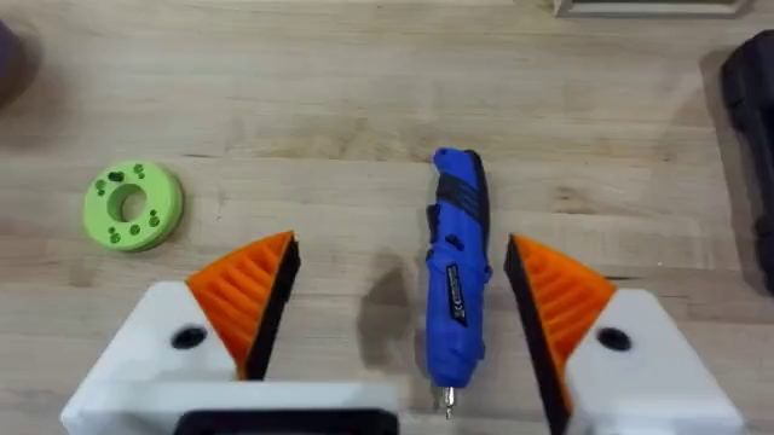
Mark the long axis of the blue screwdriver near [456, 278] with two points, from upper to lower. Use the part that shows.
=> [463, 149] and [449, 418]
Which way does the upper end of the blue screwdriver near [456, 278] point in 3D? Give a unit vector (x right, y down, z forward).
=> (0.09, -0.96, 0.27)
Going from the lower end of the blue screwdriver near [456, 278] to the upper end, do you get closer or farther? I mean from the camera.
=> Farther
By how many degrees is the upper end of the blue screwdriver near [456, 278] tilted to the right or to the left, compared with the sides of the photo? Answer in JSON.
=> {"direction": "right", "degrees": 3}
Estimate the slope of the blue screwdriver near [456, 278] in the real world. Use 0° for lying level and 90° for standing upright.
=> 3 degrees
